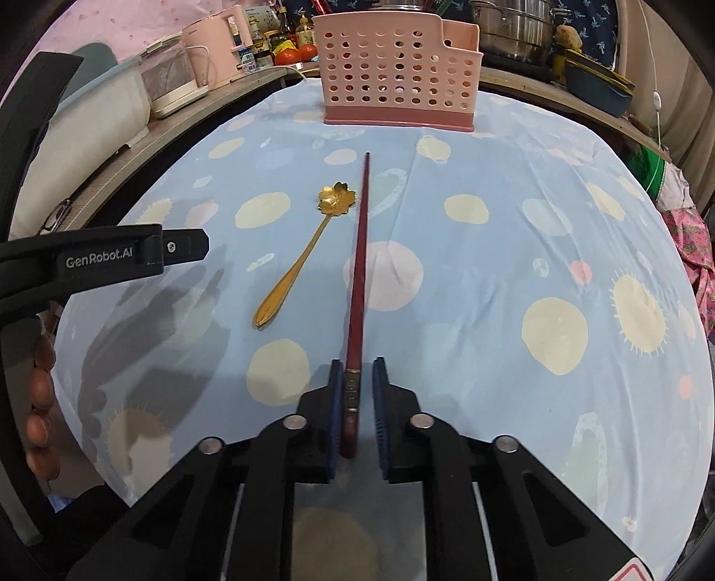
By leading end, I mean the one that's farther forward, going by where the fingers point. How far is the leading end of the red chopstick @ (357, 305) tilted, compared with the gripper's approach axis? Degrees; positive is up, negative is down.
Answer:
40
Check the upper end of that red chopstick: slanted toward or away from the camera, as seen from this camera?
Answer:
away
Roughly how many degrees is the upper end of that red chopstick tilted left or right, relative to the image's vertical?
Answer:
right by 4 degrees
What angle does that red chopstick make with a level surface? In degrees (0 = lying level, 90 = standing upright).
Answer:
2 degrees
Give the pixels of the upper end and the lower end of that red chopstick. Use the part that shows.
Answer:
(367, 152) and (347, 457)
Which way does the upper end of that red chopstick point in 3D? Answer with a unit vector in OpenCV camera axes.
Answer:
x=0.05, y=-0.80, z=0.60
